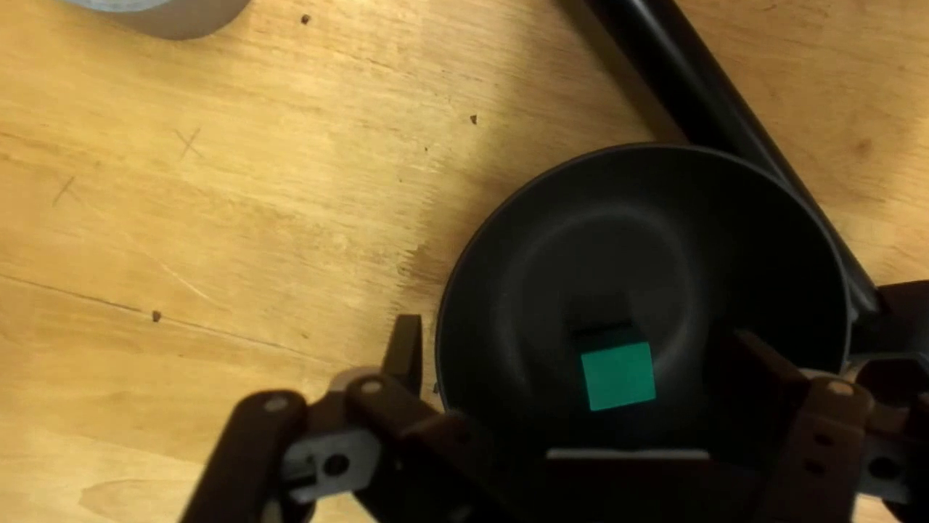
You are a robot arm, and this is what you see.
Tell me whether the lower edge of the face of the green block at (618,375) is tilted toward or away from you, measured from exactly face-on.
away
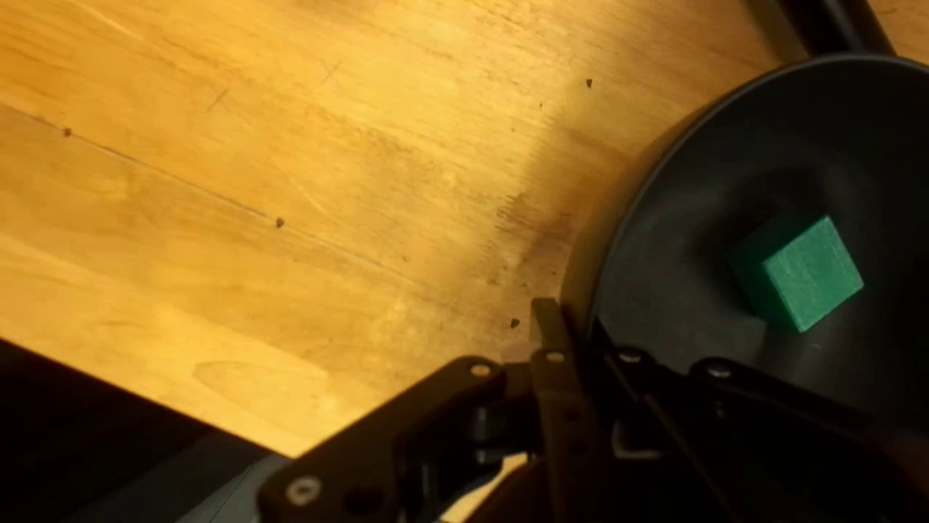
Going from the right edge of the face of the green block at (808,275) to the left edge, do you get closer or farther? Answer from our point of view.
closer
